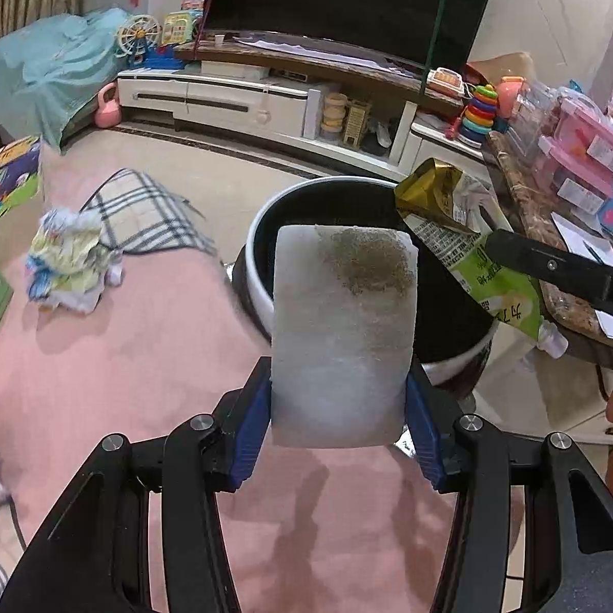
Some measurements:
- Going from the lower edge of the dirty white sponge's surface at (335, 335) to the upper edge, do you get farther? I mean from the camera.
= Nope.
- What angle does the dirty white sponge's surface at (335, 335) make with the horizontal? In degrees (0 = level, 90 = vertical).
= 45 degrees.
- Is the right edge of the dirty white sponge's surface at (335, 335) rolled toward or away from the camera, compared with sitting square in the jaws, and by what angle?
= 1 degree away.
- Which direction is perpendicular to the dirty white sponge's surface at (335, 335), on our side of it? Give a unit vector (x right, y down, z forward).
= (-0.06, 0.14, -0.99)
